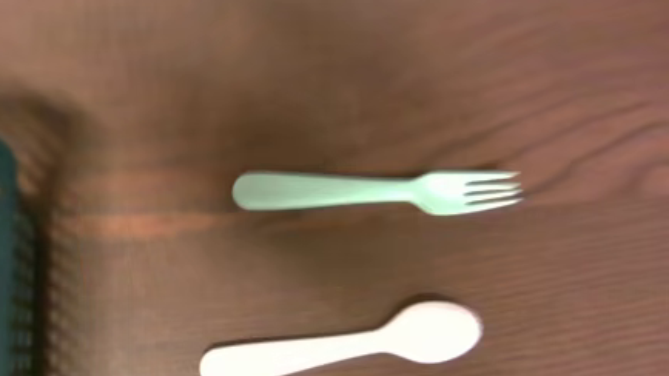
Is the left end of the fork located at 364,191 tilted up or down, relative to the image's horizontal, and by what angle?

0°

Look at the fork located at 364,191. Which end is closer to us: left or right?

the left end

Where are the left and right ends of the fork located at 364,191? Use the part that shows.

233,192 and 520,191

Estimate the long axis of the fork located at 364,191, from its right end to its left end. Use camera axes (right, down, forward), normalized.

(-0.97, -0.02, -0.24)

